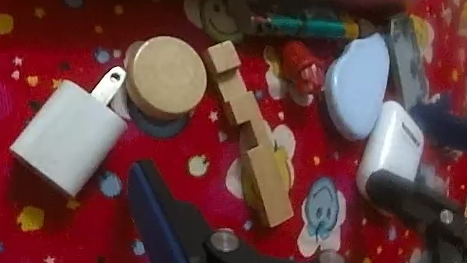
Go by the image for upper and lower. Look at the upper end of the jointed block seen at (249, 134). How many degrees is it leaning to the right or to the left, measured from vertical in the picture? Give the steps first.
Ends: upper (216, 44); lower (275, 225)
Result: 18° to the left.
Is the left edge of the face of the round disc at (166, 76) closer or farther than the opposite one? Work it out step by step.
Normal (right, down, forward): (0.52, -0.21, -0.83)
Result: Closer.
